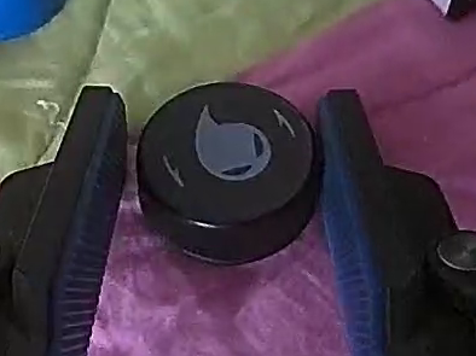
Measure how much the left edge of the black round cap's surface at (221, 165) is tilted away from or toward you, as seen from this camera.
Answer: away from me by 2 degrees
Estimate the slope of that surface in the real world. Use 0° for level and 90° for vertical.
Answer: 4 degrees
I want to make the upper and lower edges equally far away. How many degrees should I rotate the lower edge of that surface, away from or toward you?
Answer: turn it away from me by 29 degrees
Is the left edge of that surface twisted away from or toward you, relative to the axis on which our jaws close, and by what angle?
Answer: away from me by 2 degrees
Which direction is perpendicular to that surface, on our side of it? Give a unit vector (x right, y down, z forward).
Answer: [-0.01, -0.47, -0.88]
